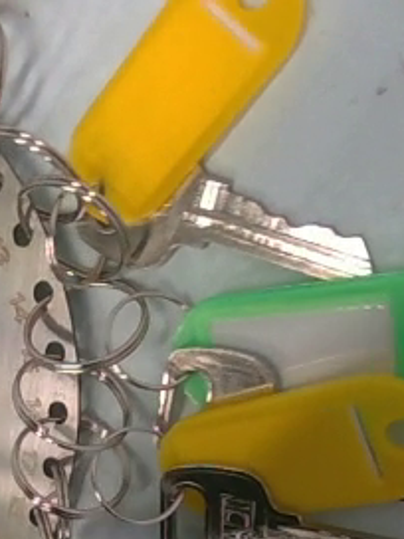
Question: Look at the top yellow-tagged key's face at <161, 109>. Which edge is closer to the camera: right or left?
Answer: Right

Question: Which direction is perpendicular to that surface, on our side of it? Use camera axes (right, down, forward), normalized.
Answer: (-0.34, 0.02, -0.94)

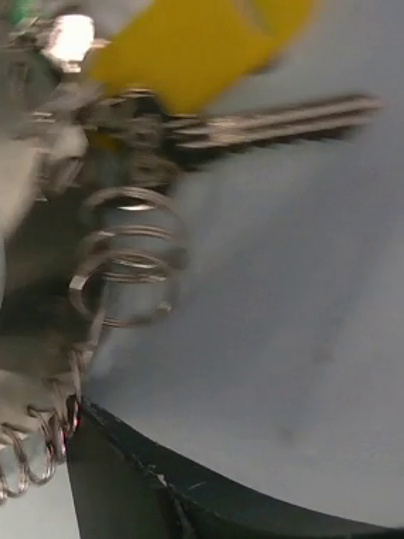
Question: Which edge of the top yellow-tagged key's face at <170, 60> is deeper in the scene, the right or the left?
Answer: Left

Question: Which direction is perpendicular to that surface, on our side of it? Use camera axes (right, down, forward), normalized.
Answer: (-0.10, 0.31, -0.95)

